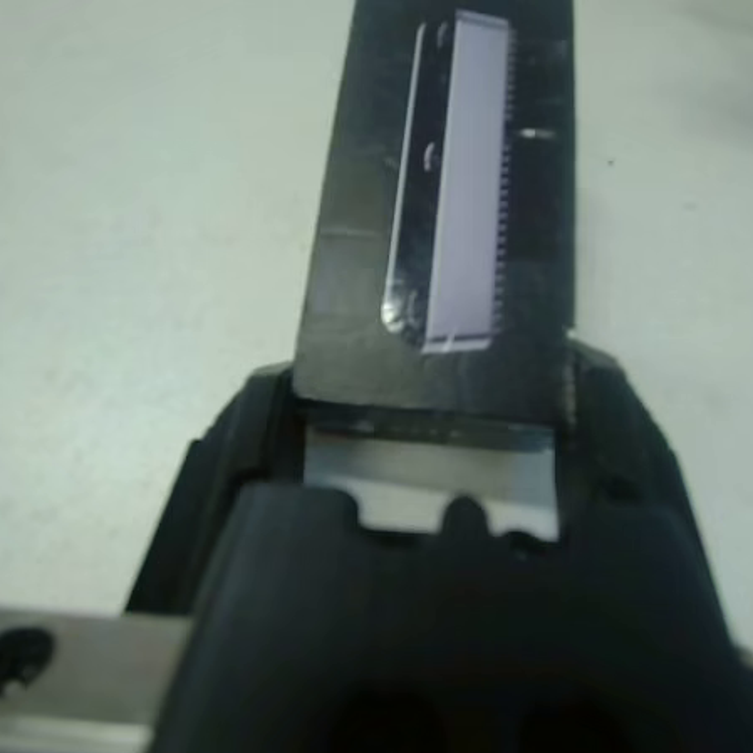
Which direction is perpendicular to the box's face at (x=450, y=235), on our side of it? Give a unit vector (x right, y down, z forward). (-0.09, -0.32, -0.94)
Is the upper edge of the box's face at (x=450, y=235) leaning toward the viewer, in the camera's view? no
